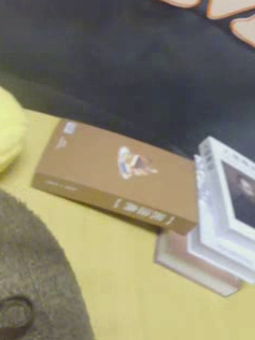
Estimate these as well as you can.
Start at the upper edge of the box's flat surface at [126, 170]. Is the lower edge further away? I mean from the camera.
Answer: no
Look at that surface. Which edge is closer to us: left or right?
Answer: left
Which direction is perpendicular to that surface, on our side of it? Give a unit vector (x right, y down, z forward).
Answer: (0.37, -0.71, -0.60)
